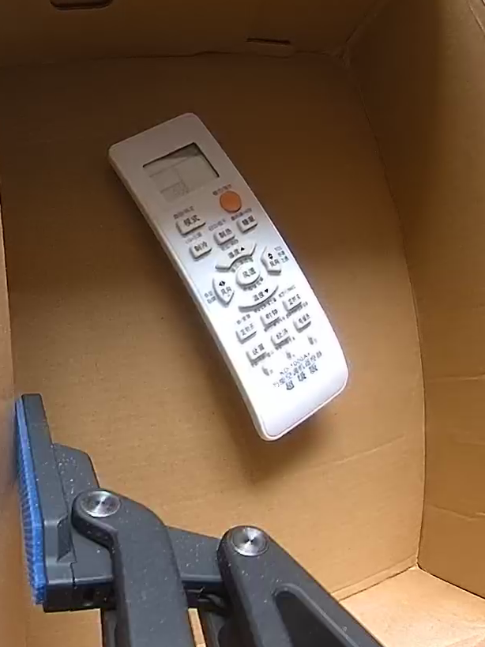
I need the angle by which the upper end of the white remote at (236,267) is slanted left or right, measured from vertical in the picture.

left by 29 degrees

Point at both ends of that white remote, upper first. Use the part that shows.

(145,122) and (309,420)

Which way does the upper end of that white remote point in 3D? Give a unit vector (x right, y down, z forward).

[-0.48, -0.88, 0.01]

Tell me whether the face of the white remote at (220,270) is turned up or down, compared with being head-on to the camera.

up

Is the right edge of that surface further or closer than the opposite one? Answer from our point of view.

further

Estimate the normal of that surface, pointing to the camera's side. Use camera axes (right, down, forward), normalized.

[0.34, -0.19, -0.92]

